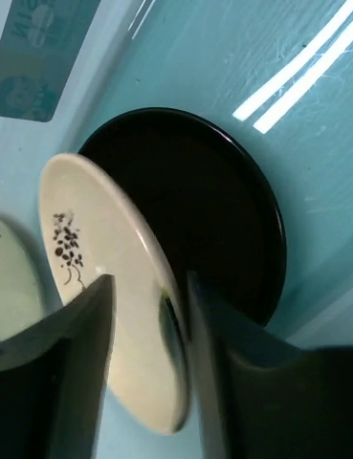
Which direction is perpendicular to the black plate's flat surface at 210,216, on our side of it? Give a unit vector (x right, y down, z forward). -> x=-0.47, y=0.17, z=-0.86
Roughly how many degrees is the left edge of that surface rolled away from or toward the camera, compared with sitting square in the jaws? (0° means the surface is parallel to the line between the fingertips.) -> 30 deg away.
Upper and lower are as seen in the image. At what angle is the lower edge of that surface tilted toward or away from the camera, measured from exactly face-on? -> 9 deg away.
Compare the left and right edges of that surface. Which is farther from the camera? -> Left.
